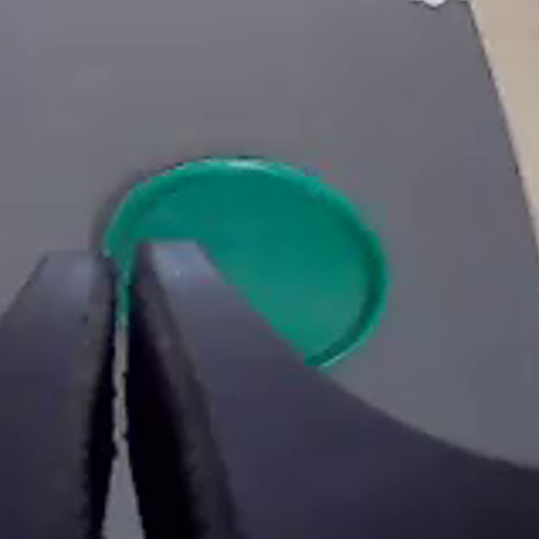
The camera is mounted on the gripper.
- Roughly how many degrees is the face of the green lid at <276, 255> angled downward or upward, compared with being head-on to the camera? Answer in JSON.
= {"direction": "up", "degrees": 30}
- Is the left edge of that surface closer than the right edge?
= Yes
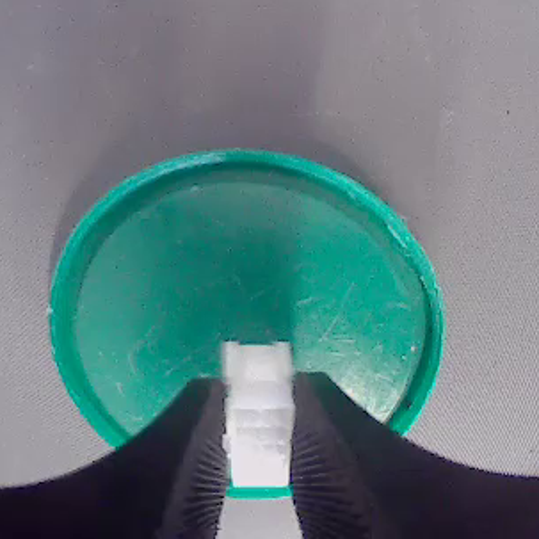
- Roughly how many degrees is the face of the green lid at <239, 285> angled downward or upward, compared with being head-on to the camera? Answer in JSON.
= {"direction": "down", "degrees": 9}
